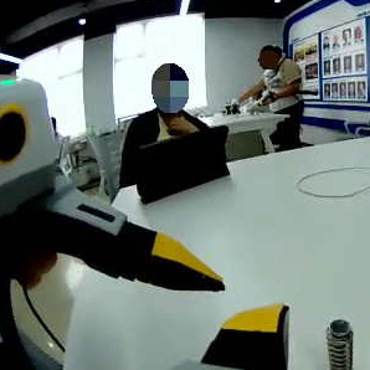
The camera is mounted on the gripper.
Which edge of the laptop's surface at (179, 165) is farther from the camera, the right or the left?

Right

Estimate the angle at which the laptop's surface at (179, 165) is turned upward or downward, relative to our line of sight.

Down by 21 degrees

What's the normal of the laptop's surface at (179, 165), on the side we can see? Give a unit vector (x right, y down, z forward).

x=0.40, y=0.38, z=-0.84

